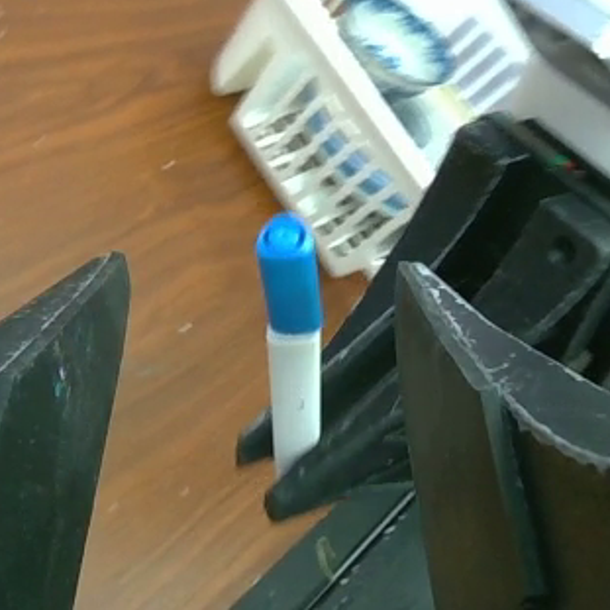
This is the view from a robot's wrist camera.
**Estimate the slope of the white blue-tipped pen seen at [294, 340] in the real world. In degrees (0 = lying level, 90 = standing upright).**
55 degrees

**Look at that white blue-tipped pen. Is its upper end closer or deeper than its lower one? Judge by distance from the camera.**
Closer

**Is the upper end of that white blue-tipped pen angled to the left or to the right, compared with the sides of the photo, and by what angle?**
Left by 2 degrees

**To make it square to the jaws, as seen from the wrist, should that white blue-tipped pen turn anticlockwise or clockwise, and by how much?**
Turn it clockwise by 1 degree

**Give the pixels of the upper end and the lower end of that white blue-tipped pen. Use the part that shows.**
[290, 214] and [297, 475]

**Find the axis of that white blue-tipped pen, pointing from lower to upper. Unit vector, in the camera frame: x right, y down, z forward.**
[-0.01, -0.59, -0.81]

